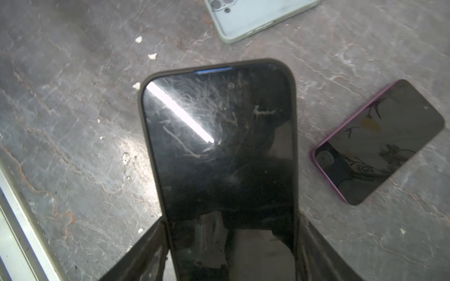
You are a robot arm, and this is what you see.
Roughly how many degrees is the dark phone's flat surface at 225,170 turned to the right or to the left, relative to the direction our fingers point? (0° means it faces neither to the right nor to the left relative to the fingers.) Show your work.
Normal (right, down, forward): (-0.04, 0.20, -0.98)
Fingers: (0.02, -0.48, 0.88)
Result: 1° to the left

